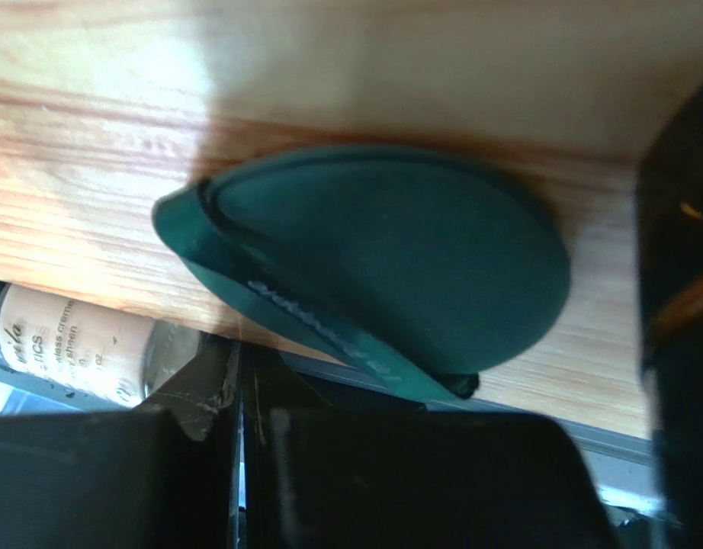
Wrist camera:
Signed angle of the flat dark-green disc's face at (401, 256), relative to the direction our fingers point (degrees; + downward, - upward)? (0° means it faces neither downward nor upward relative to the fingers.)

0

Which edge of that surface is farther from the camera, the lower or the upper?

lower

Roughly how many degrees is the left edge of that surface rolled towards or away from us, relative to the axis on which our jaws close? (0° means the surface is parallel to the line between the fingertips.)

8° away

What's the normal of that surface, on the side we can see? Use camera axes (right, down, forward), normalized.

[-0.01, 0.77, -0.64]

